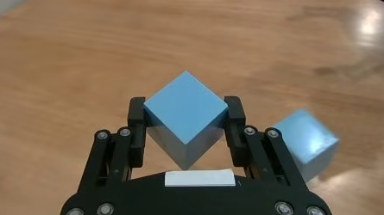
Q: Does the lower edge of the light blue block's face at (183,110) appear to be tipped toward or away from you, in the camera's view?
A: Toward
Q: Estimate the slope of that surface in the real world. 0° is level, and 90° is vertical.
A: 10 degrees
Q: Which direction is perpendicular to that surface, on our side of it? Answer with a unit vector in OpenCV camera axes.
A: x=0.06, y=-0.50, z=-0.86
